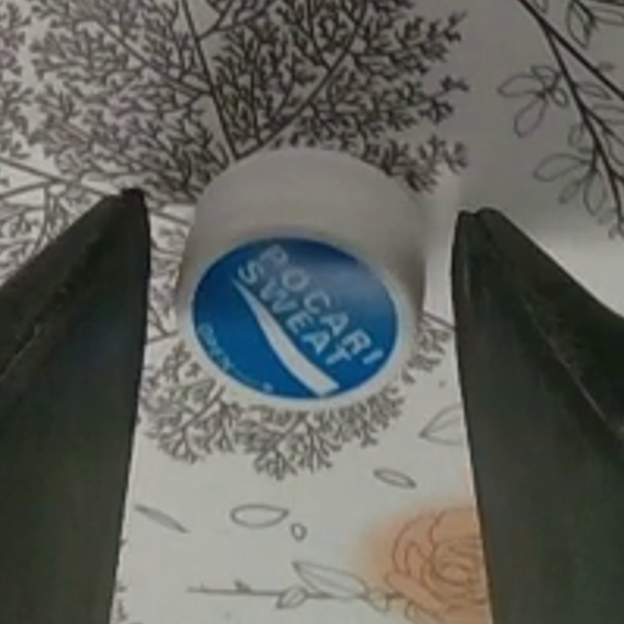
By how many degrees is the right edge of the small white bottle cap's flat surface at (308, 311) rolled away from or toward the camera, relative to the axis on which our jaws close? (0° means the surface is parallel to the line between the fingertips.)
Toward by 1 deg
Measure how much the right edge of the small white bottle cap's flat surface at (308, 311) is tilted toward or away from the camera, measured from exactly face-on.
Toward by 2 deg
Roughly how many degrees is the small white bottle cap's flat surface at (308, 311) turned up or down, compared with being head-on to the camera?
Down by 40 deg
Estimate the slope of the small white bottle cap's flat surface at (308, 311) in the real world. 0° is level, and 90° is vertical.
5 deg
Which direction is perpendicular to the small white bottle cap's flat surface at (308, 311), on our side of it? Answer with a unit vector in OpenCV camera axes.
[-0.03, 0.65, -0.76]
